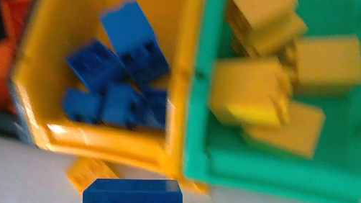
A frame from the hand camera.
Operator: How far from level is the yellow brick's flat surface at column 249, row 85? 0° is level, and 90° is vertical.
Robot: 11°
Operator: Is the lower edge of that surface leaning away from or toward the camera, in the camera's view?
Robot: toward the camera
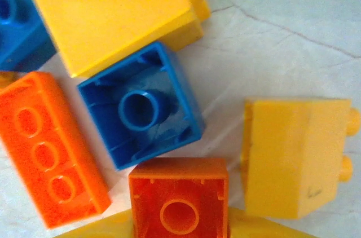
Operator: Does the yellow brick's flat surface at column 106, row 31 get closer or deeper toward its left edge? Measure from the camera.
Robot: deeper
